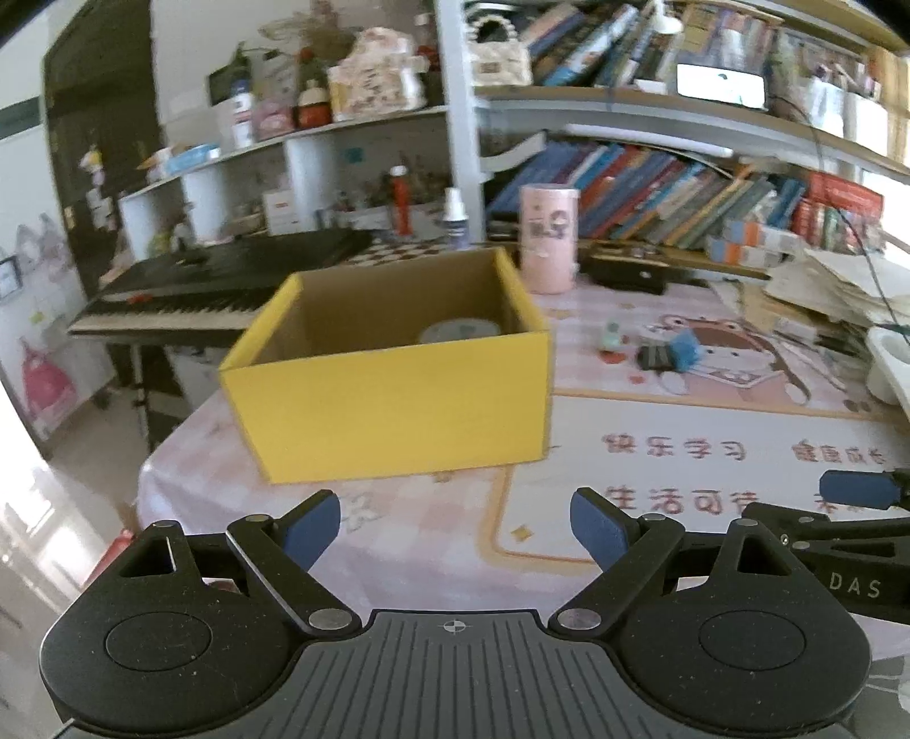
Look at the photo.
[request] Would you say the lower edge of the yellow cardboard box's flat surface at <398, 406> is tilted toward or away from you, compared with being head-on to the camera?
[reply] Away from me.
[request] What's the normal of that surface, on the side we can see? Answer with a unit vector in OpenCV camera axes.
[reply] [0.07, 0.54, -0.84]
